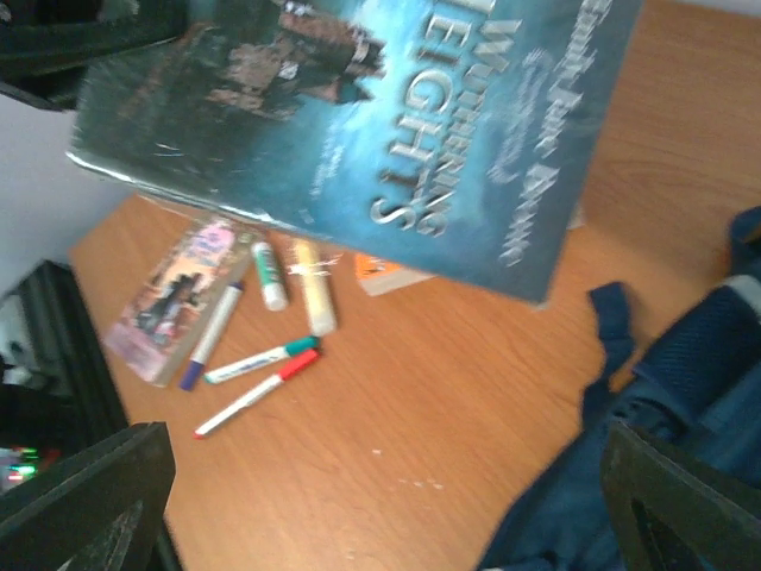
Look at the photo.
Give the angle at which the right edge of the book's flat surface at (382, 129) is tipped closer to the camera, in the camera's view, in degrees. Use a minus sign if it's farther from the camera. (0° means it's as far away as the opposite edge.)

1

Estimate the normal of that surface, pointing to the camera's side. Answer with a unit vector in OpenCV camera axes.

x=-0.02, y=0.10, z=-0.99

